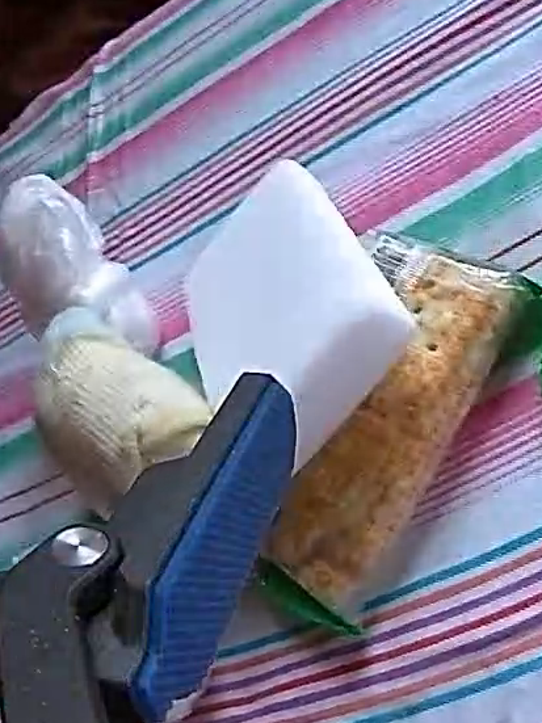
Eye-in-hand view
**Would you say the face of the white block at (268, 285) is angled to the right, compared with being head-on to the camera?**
no

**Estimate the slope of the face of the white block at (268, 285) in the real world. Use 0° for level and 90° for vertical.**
16 degrees

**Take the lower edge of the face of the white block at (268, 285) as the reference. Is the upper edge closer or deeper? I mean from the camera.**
deeper

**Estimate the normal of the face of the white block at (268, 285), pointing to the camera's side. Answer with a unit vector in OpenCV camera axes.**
(-0.75, -0.42, -0.51)

